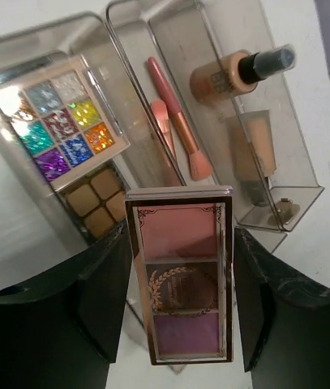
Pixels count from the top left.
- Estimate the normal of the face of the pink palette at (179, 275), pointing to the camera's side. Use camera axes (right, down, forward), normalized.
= x=-0.08, y=0.41, z=-0.91
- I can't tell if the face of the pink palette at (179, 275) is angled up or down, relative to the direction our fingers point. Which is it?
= up
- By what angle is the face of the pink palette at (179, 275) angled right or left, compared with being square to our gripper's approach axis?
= 1 deg right
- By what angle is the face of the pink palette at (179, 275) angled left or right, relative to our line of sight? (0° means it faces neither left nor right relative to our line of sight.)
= 2 deg left
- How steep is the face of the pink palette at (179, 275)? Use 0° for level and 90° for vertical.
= 45 deg
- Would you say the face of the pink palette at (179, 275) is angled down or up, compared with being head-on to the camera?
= down
